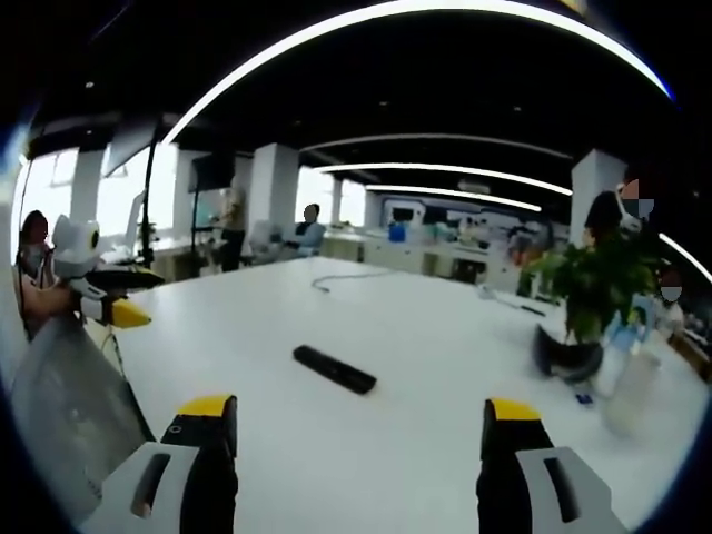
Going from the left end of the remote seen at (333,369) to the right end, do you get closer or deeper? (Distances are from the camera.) closer
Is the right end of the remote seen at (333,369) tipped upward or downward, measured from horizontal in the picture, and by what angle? down by 27 degrees
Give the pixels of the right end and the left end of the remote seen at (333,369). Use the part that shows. (373,388) and (294,348)
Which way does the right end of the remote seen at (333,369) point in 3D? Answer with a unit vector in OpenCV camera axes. [0.83, 0.17, -0.53]
